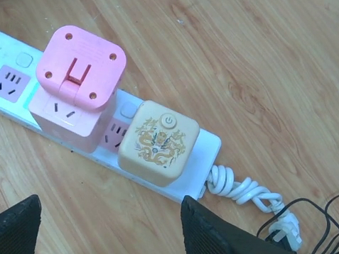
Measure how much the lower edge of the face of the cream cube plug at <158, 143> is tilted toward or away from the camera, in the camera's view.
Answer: 15 deg toward
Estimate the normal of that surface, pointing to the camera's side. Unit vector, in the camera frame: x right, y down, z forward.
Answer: (0.18, -0.31, -0.93)
